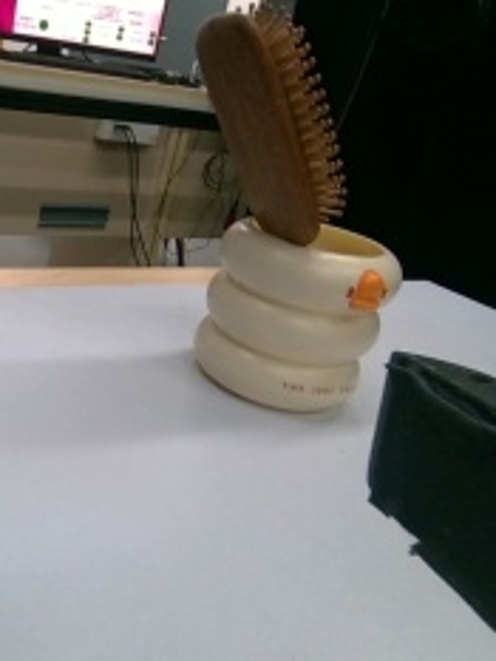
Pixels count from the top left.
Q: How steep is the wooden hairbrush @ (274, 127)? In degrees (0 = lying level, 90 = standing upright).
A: 53°
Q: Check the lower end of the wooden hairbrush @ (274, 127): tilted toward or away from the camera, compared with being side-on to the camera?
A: away
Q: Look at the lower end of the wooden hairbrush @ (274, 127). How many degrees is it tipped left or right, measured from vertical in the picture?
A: right by 20°
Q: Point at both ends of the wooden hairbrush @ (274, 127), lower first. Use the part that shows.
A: (316, 240) and (230, 9)
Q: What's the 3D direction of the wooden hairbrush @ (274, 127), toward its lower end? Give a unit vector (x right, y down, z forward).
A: [0.34, 0.83, 0.44]
